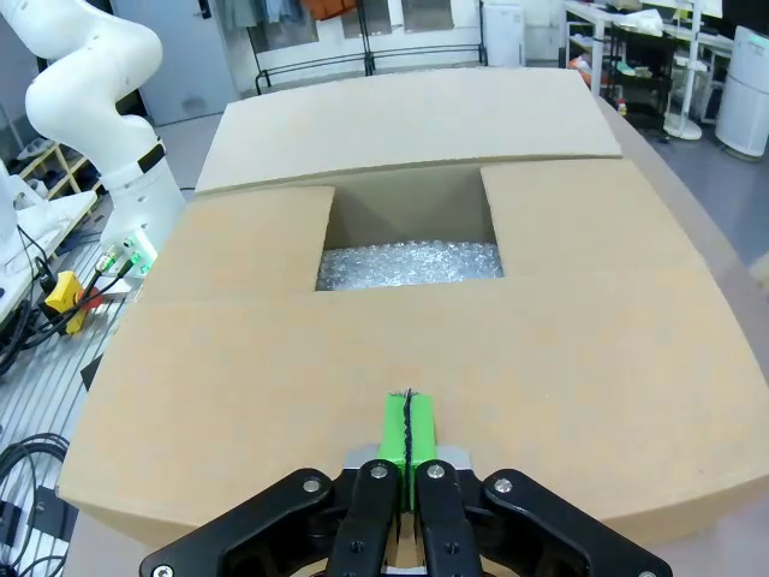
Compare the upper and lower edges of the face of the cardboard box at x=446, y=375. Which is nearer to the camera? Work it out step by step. Normal (right, down, forward): [-0.12, -0.75, -0.65]
Result: The lower edge
